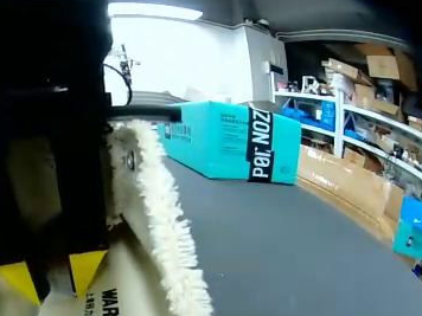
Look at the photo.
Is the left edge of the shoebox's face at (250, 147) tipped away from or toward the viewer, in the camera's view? Toward
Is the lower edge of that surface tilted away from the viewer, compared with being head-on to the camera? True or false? True
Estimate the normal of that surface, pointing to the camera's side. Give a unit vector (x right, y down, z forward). [0.44, 0.19, -0.88]
